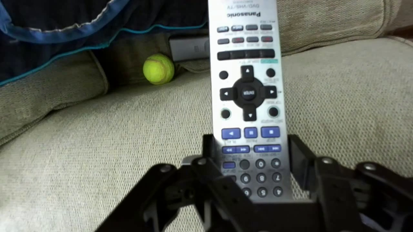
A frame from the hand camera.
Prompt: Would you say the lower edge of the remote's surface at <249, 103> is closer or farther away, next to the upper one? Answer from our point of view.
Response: closer

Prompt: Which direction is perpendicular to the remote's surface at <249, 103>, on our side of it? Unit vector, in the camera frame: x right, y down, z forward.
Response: [-0.07, -0.11, -0.99]

